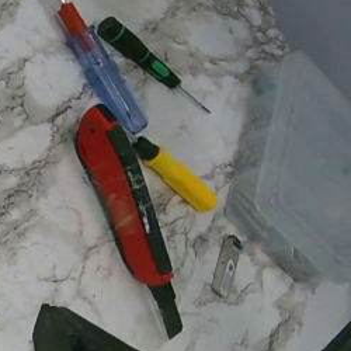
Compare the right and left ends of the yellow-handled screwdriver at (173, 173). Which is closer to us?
left

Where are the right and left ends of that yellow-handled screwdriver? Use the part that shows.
(212, 208) and (136, 140)

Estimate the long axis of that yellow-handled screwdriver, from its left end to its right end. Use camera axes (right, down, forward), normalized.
[0.59, 0.57, 0.57]

